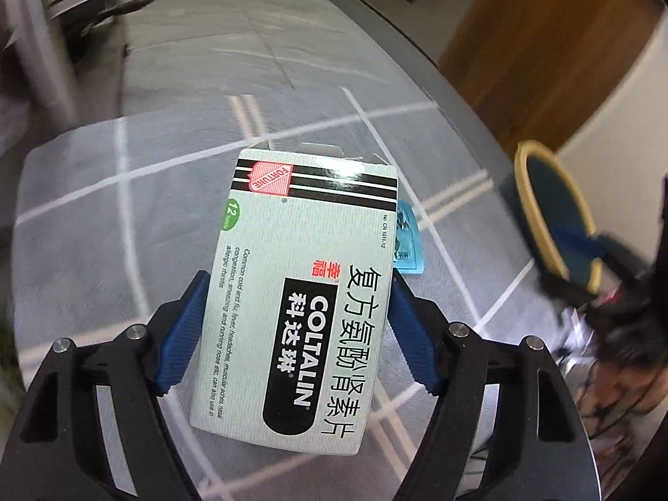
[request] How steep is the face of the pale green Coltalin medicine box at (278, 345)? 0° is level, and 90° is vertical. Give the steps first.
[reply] Normal (right, down, forward): x=0.10, y=-0.16, z=-0.98
Up: x=0.32, y=-0.34, z=-0.89
Result: 17 deg
